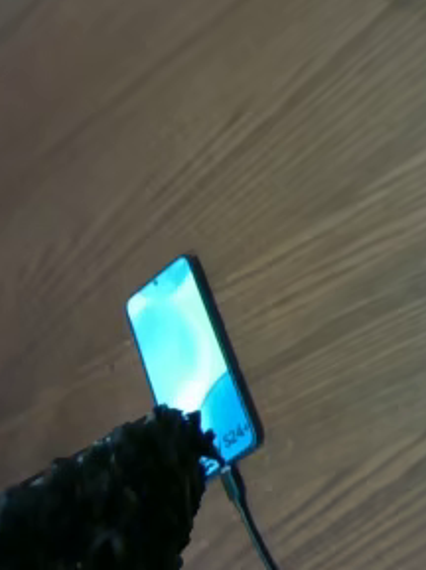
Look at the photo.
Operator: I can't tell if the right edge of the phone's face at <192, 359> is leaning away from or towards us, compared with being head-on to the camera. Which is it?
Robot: towards
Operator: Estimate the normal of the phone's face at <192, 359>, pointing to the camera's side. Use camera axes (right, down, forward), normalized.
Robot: x=-0.73, y=-0.06, z=-0.68
